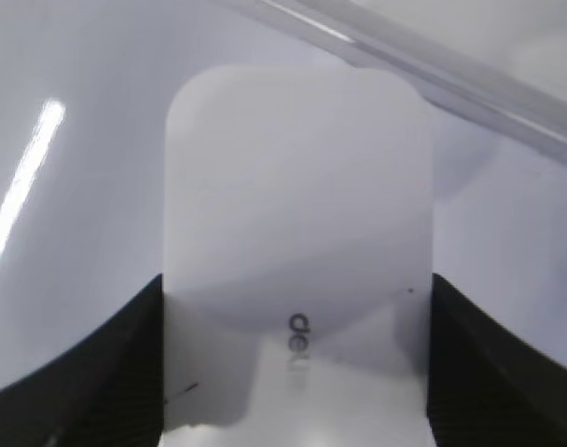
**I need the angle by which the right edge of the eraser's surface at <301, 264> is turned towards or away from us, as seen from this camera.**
Away from us by 2 degrees

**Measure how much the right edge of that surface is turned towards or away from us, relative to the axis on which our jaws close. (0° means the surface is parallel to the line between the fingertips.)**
0 degrees

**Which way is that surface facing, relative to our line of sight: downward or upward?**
Downward

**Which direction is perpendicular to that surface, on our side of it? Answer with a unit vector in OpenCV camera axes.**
[-0.01, 0.08, -1.00]

